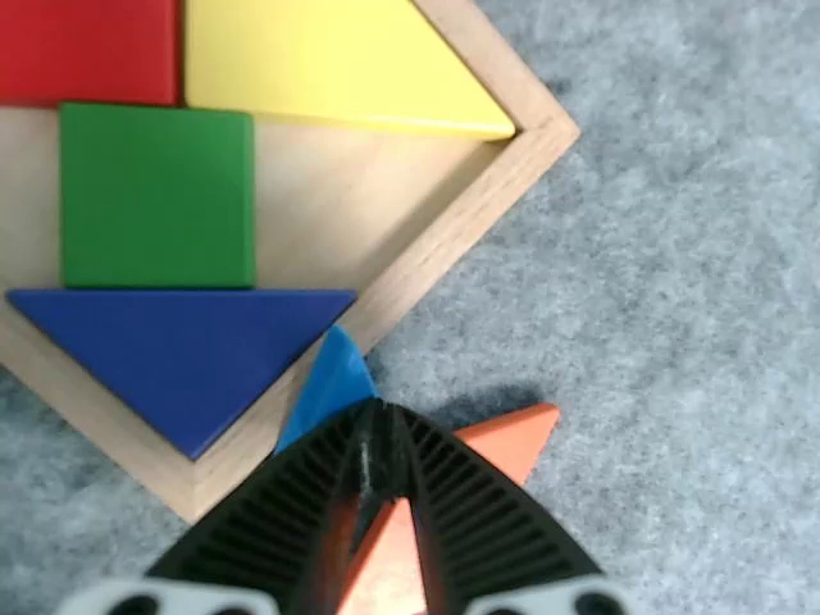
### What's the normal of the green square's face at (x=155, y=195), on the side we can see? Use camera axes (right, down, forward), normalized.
[0.21, 0.03, -0.98]

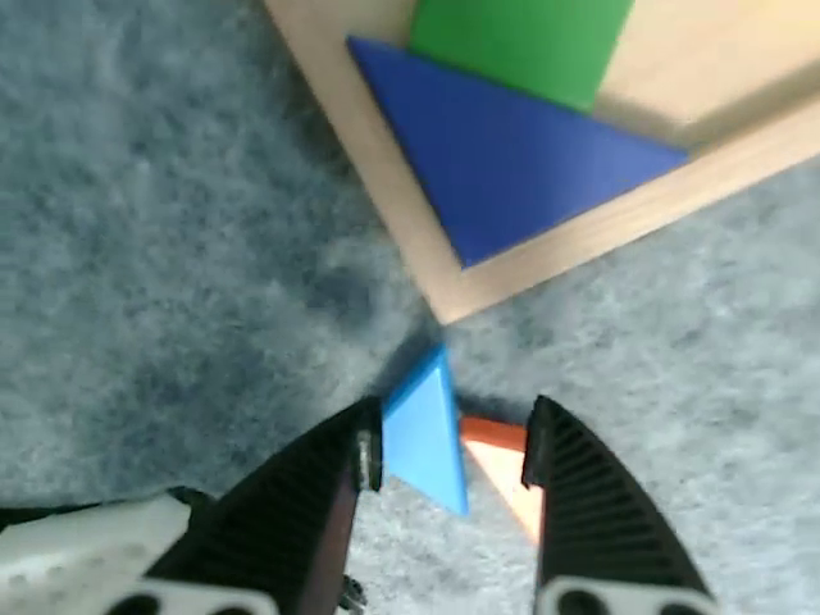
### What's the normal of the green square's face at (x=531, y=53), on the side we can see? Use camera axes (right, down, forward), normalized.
[-0.03, 0.41, -0.91]

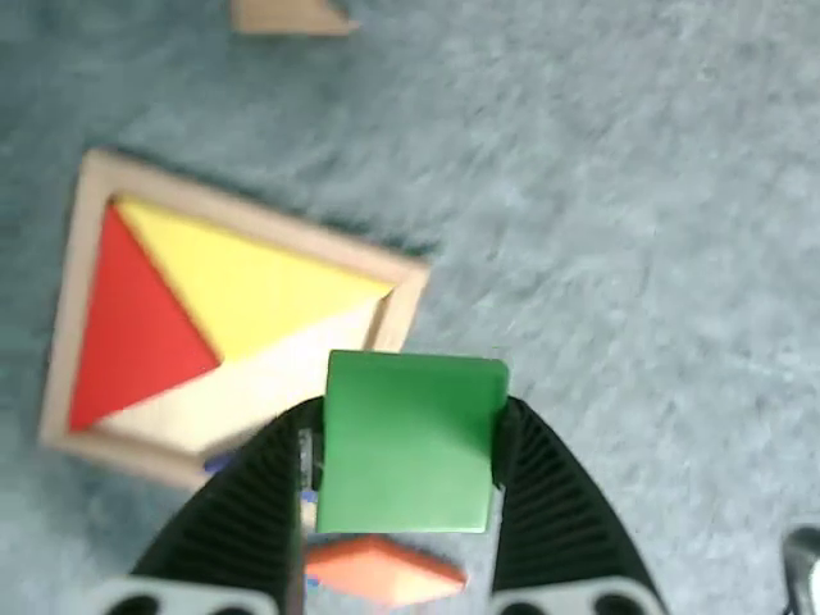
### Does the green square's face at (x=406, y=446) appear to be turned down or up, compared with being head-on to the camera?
down

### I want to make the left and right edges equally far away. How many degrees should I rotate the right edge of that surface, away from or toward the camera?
turn it toward the camera by 3 degrees

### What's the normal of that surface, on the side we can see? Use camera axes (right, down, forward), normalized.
[0.05, 0.11, -0.99]

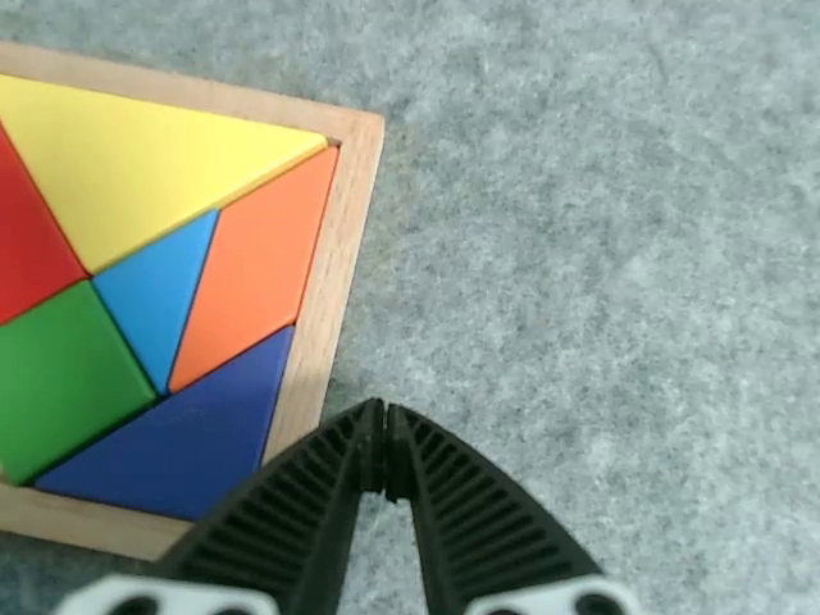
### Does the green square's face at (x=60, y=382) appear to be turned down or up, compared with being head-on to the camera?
up

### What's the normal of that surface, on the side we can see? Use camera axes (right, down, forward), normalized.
[0.02, -0.25, -0.97]

